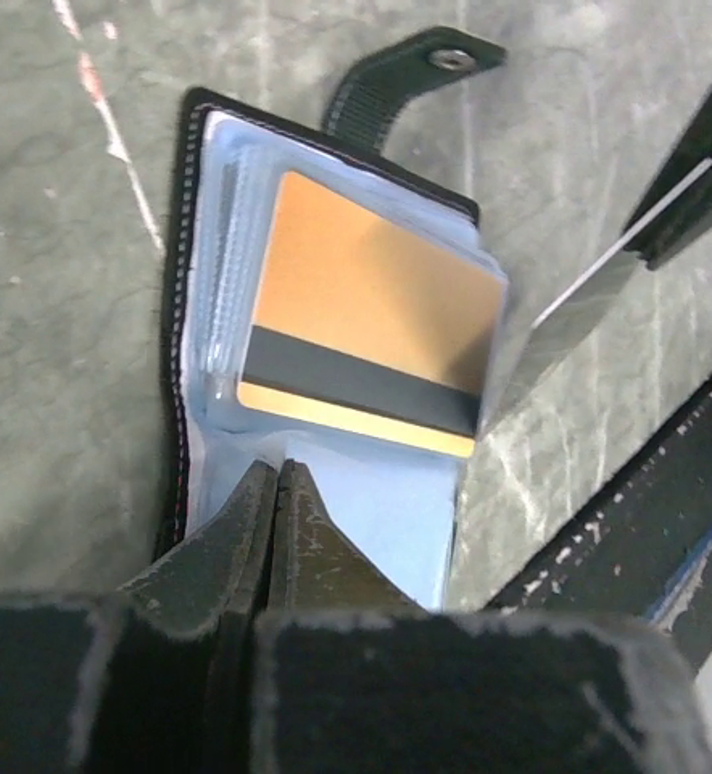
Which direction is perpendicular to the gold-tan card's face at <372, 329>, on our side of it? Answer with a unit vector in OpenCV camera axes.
[0.65, 0.06, -0.75]
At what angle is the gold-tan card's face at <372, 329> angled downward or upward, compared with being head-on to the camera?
0 degrees
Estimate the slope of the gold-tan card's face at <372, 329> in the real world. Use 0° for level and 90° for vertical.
3 degrees
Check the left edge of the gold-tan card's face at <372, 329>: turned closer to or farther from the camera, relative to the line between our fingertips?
Closer to the camera
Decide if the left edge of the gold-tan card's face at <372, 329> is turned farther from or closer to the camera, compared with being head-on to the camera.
Closer to the camera
